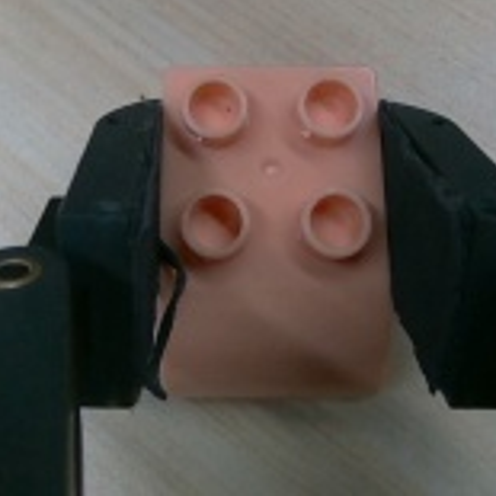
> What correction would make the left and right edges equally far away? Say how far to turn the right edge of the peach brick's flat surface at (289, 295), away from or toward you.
turn it 7° toward me
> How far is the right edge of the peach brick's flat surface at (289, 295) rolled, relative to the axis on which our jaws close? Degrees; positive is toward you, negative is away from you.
0
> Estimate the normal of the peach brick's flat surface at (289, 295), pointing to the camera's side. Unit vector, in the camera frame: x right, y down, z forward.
[0.06, -0.06, -1.00]
